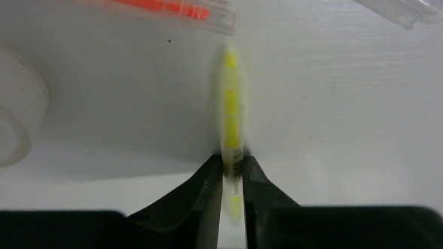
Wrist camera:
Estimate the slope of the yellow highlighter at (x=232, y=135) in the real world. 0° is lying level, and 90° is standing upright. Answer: 7°
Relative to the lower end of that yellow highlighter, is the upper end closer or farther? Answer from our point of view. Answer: closer
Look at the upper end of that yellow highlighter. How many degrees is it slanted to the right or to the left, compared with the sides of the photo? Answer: 1° to the left
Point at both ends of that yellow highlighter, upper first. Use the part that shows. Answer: (x=230, y=47) and (x=233, y=224)
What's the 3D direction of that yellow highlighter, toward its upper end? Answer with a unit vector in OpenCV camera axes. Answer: (-0.04, -0.71, -0.71)
